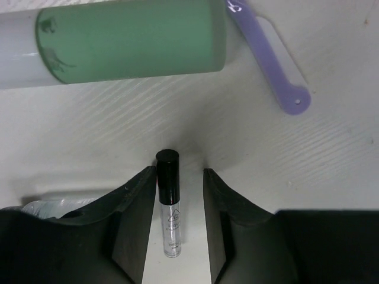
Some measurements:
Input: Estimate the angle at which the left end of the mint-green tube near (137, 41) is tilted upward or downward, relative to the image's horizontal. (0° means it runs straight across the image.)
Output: 4 degrees down.
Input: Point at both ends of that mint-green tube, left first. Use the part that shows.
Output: (38, 48) and (225, 36)
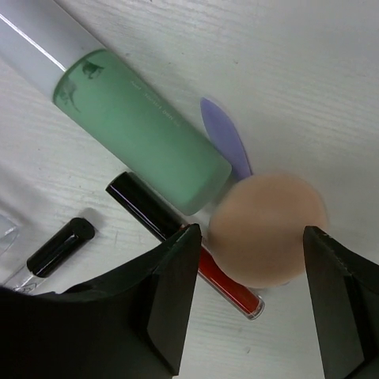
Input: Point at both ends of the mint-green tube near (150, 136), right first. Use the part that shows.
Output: (216, 194) and (70, 67)
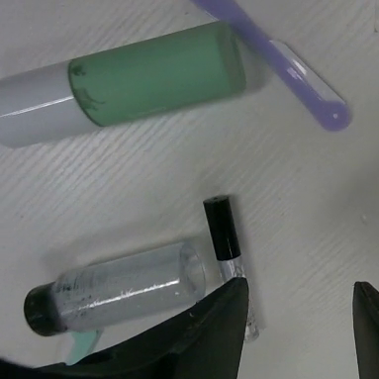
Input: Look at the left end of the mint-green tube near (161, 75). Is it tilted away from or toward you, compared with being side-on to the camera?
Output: Away.
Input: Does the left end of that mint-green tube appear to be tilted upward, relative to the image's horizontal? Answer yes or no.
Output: No.
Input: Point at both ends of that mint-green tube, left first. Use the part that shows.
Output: (76, 99) and (240, 54)
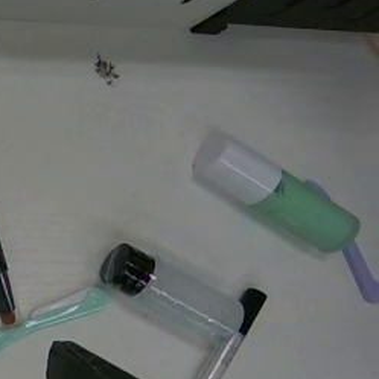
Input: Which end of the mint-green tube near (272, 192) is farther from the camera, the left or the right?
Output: Right.
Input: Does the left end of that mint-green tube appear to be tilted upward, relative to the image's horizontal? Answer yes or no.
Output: Yes.
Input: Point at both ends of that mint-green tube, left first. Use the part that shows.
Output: (200, 146) and (351, 243)
